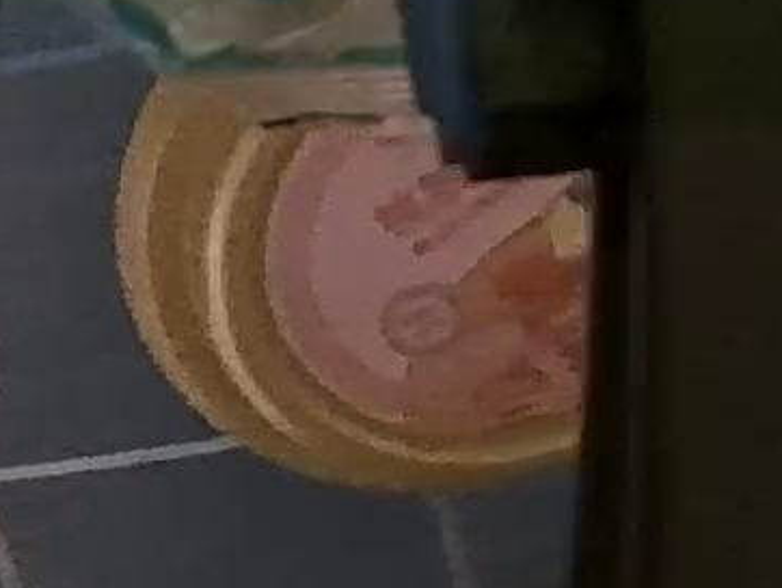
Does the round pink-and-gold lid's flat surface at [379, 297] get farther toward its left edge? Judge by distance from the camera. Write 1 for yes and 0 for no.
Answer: 0
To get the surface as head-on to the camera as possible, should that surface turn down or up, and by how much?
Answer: Turn it 20° up
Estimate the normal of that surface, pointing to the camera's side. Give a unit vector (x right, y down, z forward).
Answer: (0.15, 0.33, -0.93)
